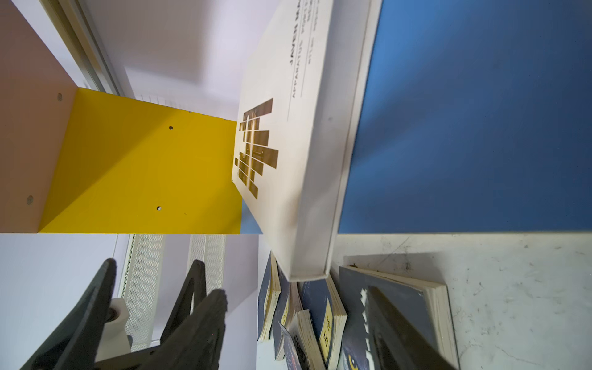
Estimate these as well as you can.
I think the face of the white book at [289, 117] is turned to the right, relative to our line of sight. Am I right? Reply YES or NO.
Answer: NO
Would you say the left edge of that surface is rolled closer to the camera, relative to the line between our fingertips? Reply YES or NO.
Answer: NO
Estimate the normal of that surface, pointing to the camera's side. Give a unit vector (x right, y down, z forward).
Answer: x=-0.90, y=-0.06, z=-0.43
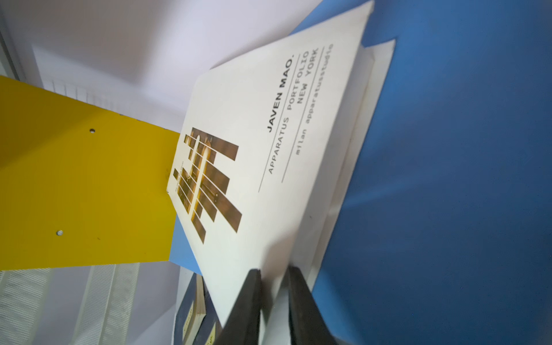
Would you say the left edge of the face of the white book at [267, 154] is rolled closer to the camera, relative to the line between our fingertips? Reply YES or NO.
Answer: NO
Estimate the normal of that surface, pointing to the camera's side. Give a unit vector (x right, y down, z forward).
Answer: x=-0.75, y=-0.21, z=-0.63
